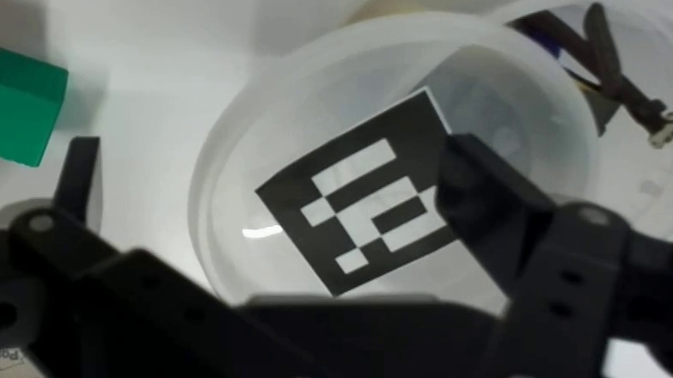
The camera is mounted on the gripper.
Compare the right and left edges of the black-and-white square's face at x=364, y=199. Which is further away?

right

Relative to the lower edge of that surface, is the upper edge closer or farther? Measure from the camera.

closer

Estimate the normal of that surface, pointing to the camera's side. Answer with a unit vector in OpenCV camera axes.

x=0.23, y=0.57, z=-0.79

